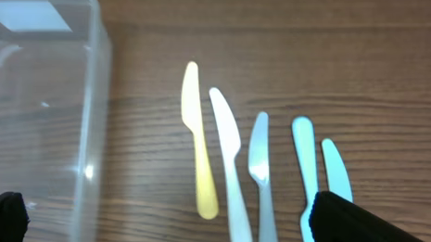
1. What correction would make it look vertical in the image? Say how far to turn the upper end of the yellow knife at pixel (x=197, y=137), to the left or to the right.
turn it 9° to the right
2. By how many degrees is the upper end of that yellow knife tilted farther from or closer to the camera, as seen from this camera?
5° farther from the camera
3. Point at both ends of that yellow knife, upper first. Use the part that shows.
(x=185, y=62) and (x=210, y=219)
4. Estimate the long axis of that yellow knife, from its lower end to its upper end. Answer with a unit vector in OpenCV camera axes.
(-0.16, -0.98, 0.13)
